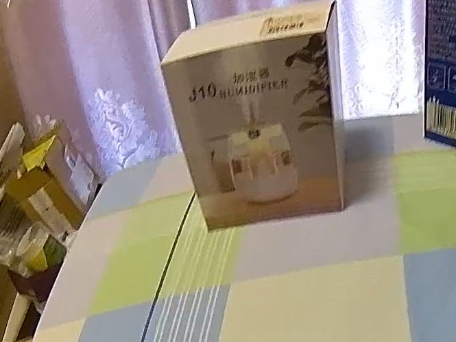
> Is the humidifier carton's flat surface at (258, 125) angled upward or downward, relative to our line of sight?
Downward
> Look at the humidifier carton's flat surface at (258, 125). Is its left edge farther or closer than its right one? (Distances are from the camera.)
Farther
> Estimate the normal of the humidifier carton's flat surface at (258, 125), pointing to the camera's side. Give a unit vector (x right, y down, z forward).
[-0.17, 0.51, -0.84]
